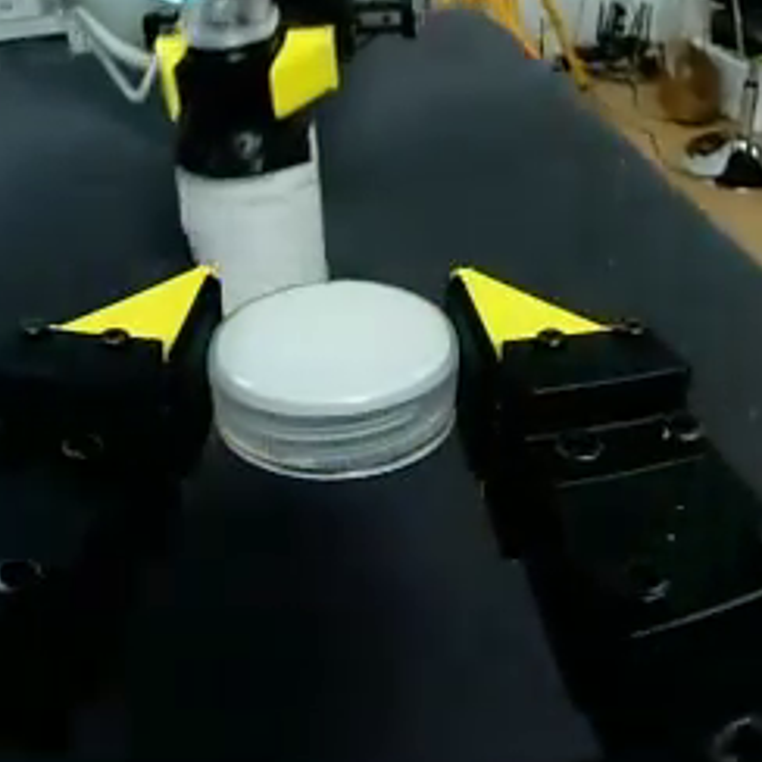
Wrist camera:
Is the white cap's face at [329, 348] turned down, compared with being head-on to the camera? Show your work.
Normal (right, down, forward): x=-0.02, y=-0.73, z=-0.68
Result: No
